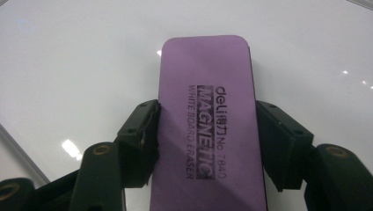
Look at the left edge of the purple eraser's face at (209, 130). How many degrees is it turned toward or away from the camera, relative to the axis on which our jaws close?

6° away

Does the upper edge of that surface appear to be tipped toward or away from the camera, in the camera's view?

away

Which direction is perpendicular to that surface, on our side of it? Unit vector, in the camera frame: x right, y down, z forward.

[-0.10, -0.33, -0.94]

